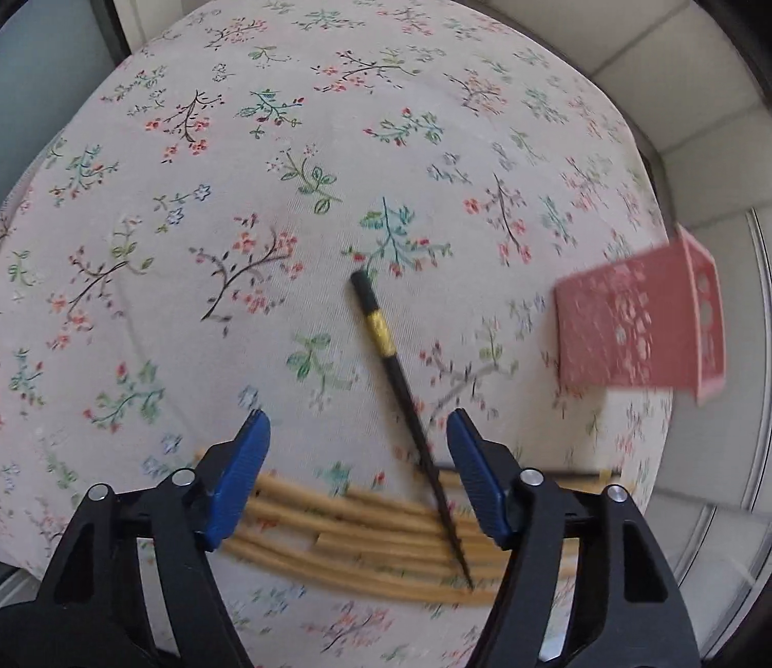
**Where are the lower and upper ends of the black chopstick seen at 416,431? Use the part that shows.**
470,589 and 356,271

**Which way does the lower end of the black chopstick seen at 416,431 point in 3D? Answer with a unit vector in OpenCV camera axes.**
x=0.35, y=0.94, z=0.02

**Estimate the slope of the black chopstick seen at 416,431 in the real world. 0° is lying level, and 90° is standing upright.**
0°.

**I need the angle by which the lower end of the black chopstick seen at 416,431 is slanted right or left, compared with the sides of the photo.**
Right by 20°.

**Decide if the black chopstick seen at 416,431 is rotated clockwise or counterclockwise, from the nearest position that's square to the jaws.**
Counterclockwise.

